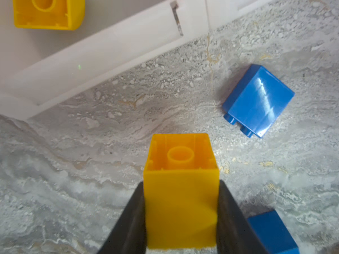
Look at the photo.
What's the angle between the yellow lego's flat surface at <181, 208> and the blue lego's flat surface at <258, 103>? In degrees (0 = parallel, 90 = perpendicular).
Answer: 2°
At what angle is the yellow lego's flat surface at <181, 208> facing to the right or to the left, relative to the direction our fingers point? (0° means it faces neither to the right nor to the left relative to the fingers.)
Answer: 0°
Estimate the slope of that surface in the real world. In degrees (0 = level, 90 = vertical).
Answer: 2°
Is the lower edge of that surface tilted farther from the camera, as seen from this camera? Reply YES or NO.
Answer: YES
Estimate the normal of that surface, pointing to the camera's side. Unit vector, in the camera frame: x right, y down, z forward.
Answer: x=-0.05, y=0.34, z=-0.94
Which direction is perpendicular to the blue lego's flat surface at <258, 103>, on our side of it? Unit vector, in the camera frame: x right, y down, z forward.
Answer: x=-0.03, y=0.36, z=-0.93
